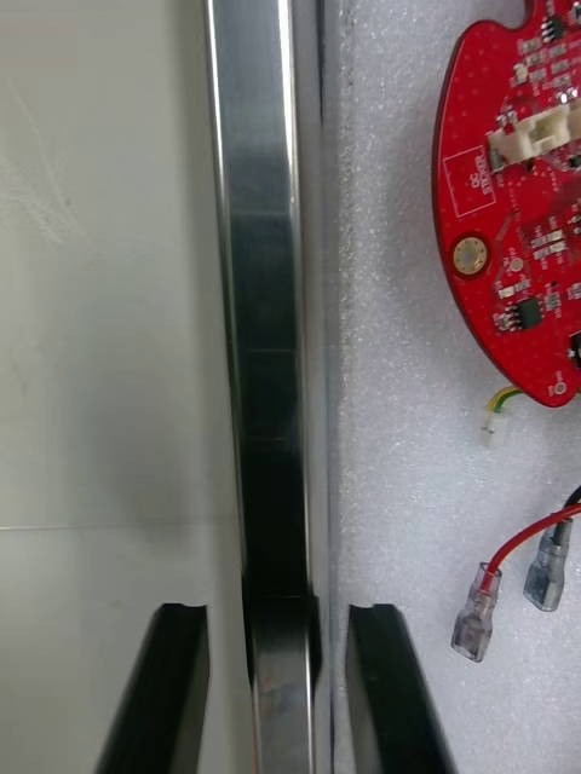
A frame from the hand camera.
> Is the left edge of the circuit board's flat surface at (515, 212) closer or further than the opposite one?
closer
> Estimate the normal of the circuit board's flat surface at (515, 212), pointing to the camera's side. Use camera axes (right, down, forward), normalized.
(0.16, 0.25, -0.95)
